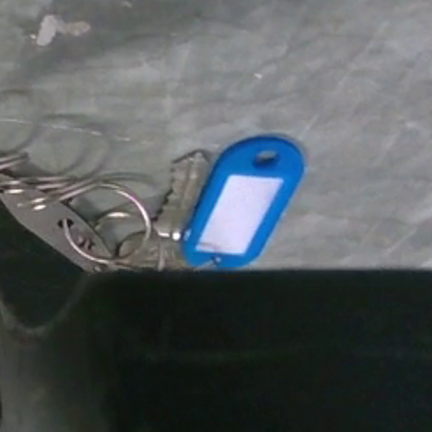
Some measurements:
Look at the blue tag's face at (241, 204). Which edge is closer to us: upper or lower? upper
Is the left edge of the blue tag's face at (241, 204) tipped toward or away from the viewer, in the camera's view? toward
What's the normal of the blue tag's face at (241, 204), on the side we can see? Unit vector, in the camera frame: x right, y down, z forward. (0.21, 0.76, -0.61)
